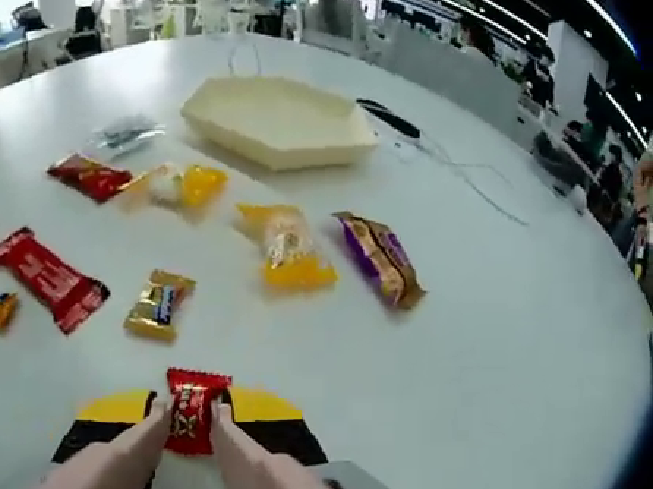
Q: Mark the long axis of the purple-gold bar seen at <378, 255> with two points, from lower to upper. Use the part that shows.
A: <411, 304> and <341, 209>
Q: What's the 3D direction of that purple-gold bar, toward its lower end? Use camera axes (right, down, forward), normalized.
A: [0.56, 0.75, -0.36]
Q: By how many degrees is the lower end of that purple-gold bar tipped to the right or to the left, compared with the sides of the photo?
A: Right by 36°.
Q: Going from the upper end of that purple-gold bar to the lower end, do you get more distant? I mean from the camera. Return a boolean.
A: False
